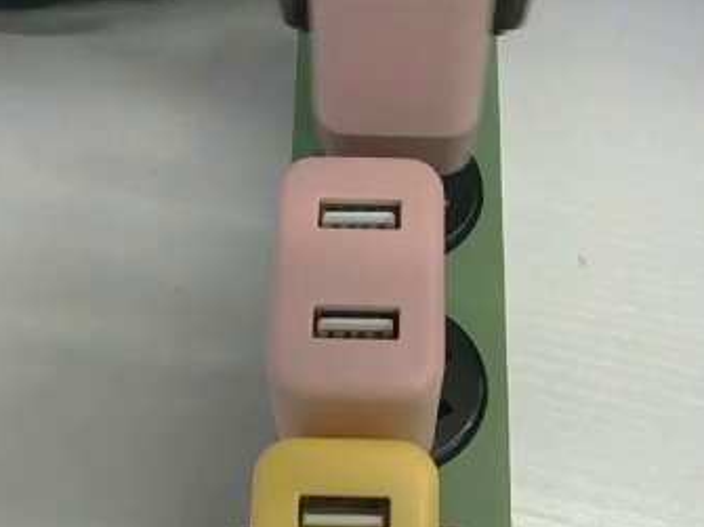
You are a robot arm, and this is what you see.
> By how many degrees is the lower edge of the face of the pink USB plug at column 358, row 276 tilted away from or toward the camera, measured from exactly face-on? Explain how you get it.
Normal (right, down, forward): (0.01, -0.49, -0.87)
Result: Toward the camera by 28°
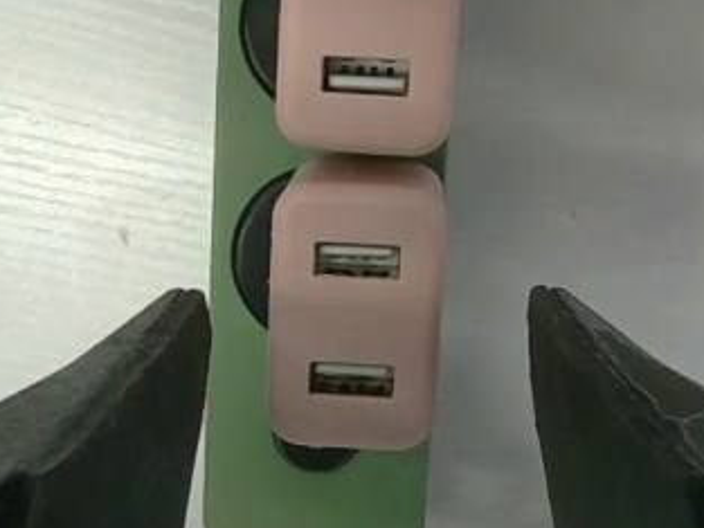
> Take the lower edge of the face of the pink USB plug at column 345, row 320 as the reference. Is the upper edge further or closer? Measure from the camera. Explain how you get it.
Normal (right, down, forward): (-0.04, 0.20, -0.98)
Result: Closer
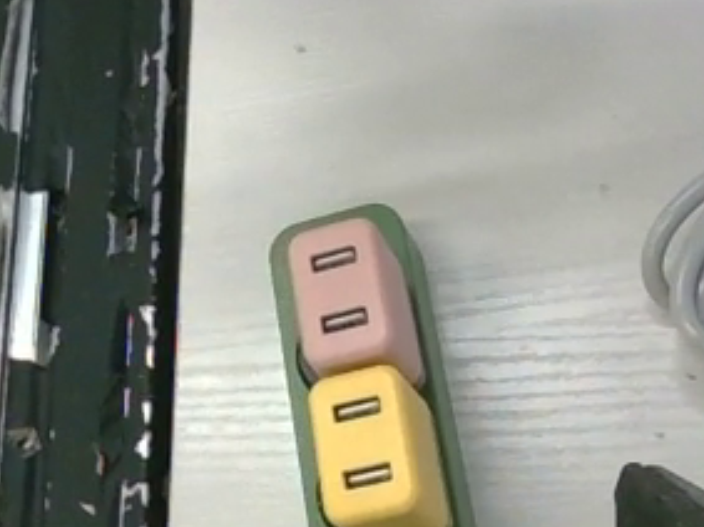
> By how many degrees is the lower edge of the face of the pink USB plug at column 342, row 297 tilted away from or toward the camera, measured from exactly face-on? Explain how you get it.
Normal (right, down, forward): (-0.26, -0.36, -0.90)
Result: Toward the camera by 20°
